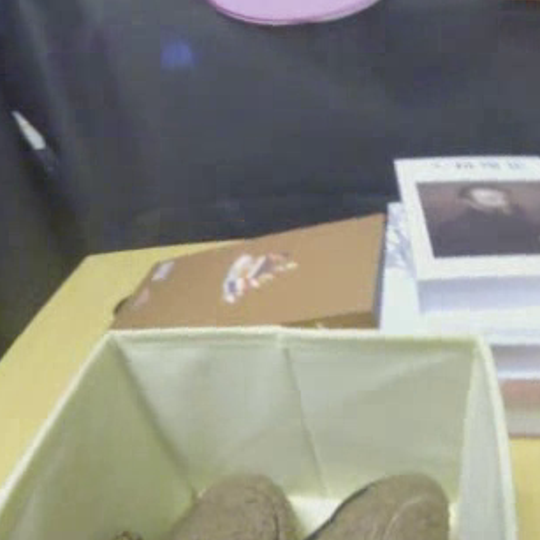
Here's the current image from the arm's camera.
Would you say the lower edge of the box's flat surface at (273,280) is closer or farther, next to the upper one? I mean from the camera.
closer
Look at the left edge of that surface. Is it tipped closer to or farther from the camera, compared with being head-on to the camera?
farther
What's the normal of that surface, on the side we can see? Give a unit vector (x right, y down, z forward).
x=-0.36, y=-0.82, z=-0.44
